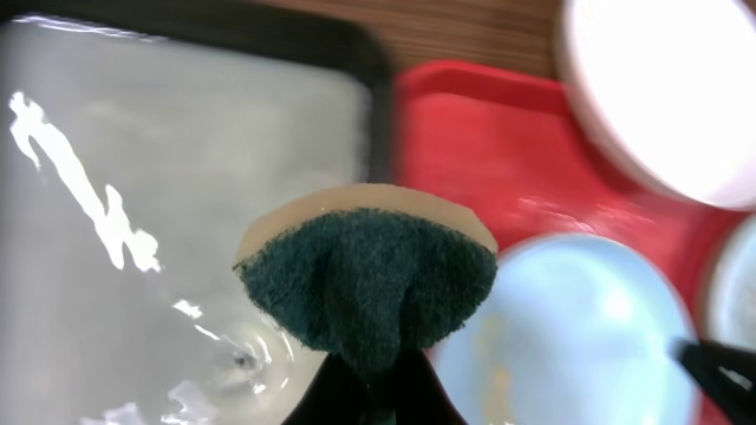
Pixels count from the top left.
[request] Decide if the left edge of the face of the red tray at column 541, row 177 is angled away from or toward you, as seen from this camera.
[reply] toward me
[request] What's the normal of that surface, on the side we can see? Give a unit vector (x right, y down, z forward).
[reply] (0.27, -0.02, -0.96)
